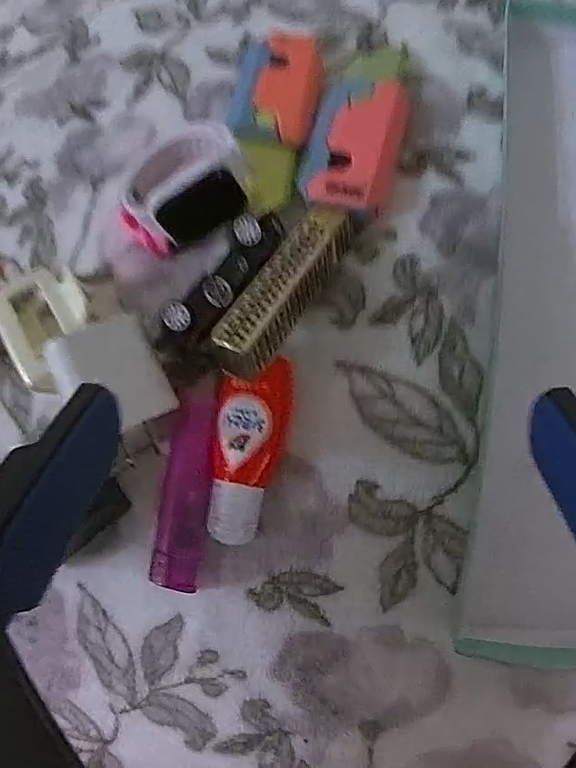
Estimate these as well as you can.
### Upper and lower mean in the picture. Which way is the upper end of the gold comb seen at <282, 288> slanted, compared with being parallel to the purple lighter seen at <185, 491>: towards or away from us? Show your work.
Ends: upper <339, 206>; lower <225, 370>
Axis, lower to upper (right, down, forward): x=0.47, y=-0.78, z=0.41
Other ends: upper <200, 391>; lower <173, 590>
Other axis, lower to upper: x=0.12, y=-0.97, z=0.21
Result: away

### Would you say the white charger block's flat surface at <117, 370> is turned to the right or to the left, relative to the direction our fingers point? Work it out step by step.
Normal (right, down, forward): x=0.42, y=-0.04, z=-0.91
Fingers: x=0.05, y=-0.51, z=0.86
Result: right

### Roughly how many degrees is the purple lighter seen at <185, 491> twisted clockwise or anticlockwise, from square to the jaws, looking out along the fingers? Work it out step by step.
Ends: upper <200, 391>; lower <173, 590>
Axis, lower to upper (right, down, forward): x=0.12, y=-0.97, z=0.21
Fingers: x=0.05, y=-0.51, z=0.86
Result: 7 degrees clockwise

